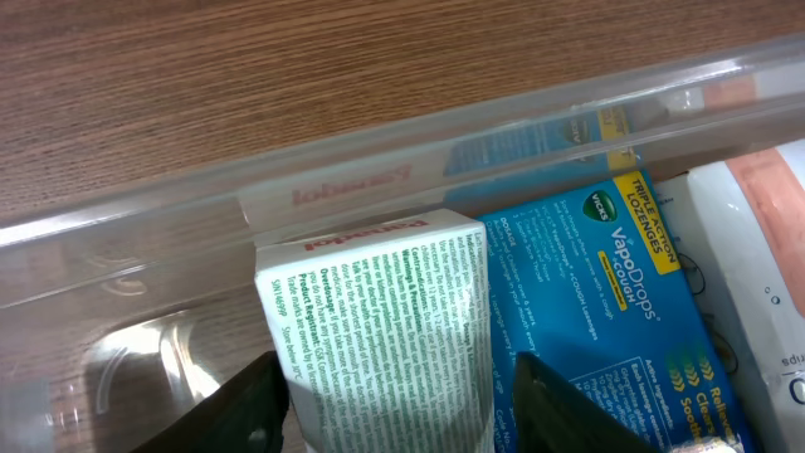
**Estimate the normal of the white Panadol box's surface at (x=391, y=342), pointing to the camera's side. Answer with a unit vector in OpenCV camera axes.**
x=0.23, y=0.14, z=-0.96

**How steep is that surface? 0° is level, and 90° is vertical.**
19°

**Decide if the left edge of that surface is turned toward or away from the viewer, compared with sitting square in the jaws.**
toward the viewer

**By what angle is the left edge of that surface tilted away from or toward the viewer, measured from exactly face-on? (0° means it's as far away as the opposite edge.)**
13° toward the viewer

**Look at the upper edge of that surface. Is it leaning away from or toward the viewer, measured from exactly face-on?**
toward the viewer

